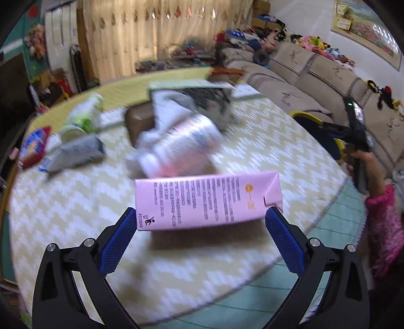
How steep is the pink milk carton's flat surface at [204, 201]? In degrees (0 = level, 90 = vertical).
21°
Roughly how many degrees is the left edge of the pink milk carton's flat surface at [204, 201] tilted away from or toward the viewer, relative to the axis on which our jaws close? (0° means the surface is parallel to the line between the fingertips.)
5° toward
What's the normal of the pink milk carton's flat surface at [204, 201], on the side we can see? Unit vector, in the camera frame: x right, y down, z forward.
[0.12, -0.32, -0.94]
